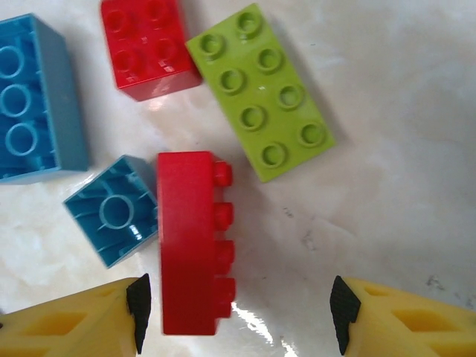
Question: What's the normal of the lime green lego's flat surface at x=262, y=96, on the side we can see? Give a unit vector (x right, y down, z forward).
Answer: (-0.08, 0.00, -1.00)

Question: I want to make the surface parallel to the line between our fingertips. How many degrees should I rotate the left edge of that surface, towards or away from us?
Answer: turn it towards us by 5°

